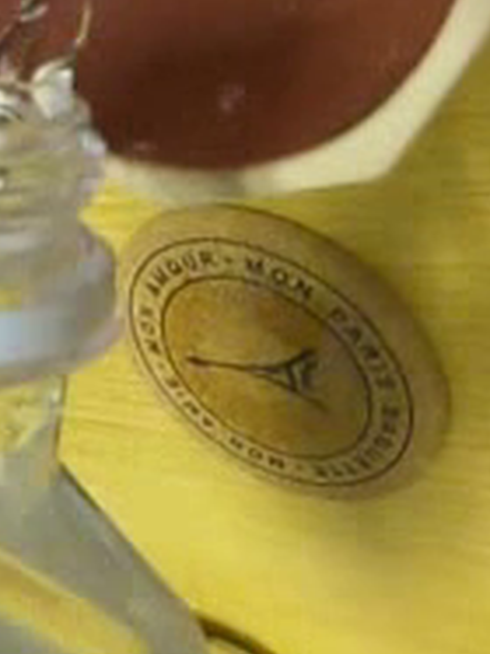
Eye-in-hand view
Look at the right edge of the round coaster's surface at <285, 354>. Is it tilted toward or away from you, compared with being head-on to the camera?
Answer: Toward
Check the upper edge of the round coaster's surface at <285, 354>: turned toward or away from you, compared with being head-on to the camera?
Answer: Toward
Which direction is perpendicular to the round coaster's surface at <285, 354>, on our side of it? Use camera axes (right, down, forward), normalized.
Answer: (-0.57, 0.59, -0.58)
